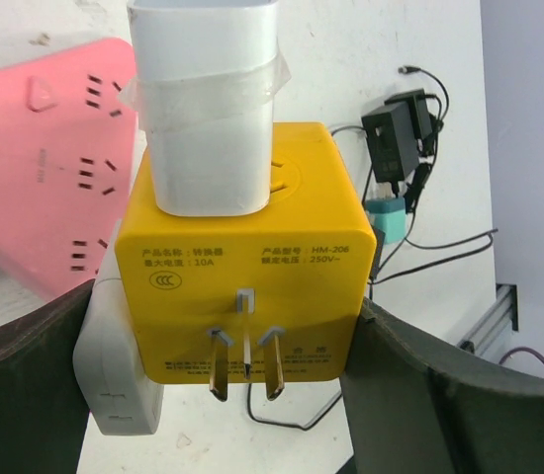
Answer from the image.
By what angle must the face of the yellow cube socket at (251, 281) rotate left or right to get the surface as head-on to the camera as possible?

Turn it left by 5°.

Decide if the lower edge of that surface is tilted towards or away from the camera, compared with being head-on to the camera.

Away from the camera.

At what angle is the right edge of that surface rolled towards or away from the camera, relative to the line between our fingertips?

Away from the camera by 2°.

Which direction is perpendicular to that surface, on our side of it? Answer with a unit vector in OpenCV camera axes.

[0.10, 0.58, -0.81]

